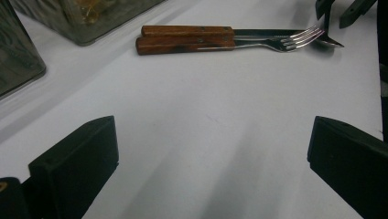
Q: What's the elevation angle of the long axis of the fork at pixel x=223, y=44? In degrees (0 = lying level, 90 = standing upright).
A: 2 degrees
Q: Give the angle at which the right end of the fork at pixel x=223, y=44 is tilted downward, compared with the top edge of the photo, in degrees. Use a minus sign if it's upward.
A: 0
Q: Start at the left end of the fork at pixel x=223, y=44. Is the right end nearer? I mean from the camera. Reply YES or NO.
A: NO
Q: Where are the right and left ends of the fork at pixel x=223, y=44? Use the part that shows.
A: x=321, y=43 and x=136, y=45
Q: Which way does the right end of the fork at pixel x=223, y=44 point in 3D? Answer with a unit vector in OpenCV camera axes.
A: x=0.95, y=-0.10, z=0.28
